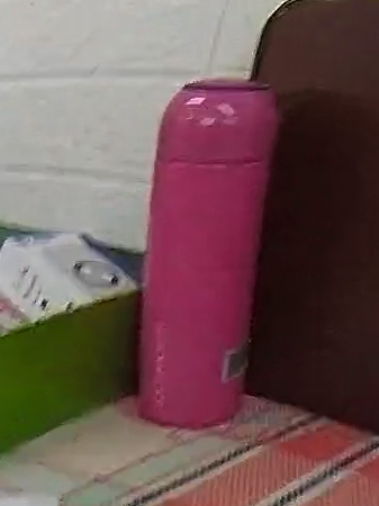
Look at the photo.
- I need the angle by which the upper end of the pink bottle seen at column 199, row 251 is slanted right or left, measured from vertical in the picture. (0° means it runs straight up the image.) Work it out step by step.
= Ends: upper column 229, row 80; lower column 183, row 427
Result: right by 8 deg
